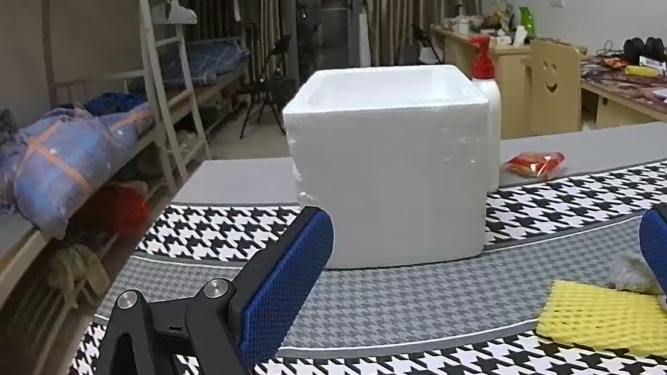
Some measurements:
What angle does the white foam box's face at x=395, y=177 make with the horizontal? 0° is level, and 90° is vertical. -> 89°
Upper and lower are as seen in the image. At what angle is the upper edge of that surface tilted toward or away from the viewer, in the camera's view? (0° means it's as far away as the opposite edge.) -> 27° toward
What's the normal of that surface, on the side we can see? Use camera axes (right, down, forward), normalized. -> (-0.11, 0.48, -0.87)
